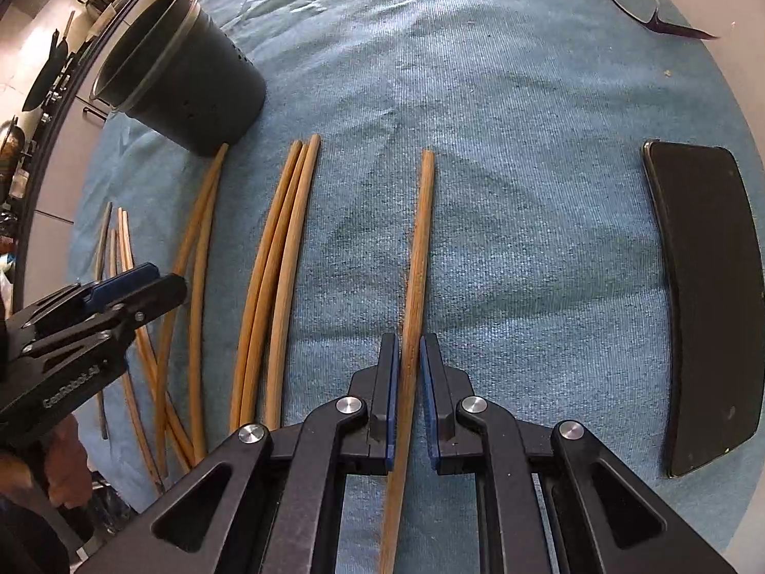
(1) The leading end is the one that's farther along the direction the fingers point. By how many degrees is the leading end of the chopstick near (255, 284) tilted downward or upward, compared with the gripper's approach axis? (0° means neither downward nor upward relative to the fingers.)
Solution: Upward by 66 deg.
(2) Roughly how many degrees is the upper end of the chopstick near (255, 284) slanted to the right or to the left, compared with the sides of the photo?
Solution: To the right by 13 deg.
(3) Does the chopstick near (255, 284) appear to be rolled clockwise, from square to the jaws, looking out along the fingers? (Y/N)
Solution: Y
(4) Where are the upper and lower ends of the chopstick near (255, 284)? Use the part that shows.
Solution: (298, 140) and (233, 432)
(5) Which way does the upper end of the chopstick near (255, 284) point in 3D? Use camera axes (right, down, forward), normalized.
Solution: x=0.21, y=-0.98, z=0.07
